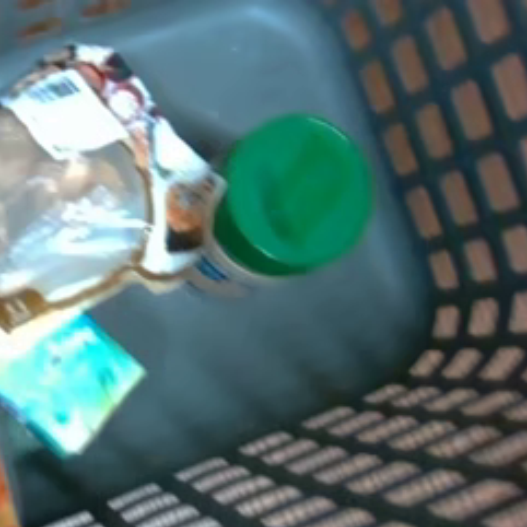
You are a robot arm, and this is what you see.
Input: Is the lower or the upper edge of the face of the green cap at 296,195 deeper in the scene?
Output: upper
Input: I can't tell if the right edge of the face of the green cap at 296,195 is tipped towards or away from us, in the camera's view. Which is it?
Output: away
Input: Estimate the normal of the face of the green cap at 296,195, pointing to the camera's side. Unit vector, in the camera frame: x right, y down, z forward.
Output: x=0.37, y=-0.20, z=-0.91
